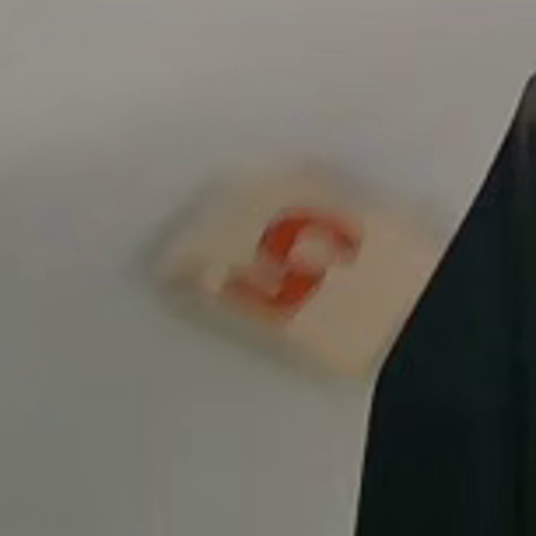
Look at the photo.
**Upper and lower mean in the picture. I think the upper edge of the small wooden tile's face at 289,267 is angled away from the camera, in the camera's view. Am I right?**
Yes.

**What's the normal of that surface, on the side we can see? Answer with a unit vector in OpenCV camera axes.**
(-0.01, -0.61, -0.79)

